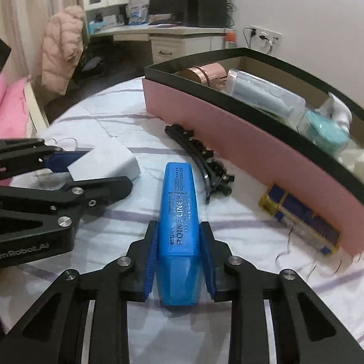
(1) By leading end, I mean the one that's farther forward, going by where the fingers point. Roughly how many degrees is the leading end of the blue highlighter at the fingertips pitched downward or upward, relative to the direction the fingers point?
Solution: 38° up
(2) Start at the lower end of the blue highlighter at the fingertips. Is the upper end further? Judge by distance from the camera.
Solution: yep
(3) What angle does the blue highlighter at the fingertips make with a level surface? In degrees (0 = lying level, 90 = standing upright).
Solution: 0°
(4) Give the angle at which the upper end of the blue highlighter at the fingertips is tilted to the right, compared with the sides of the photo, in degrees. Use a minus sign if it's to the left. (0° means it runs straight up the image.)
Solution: 1
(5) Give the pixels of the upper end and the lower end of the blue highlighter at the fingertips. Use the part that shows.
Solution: (179, 162) and (177, 306)
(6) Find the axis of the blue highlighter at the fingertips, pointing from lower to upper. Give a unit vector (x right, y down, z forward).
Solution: (0.00, -0.80, 0.60)
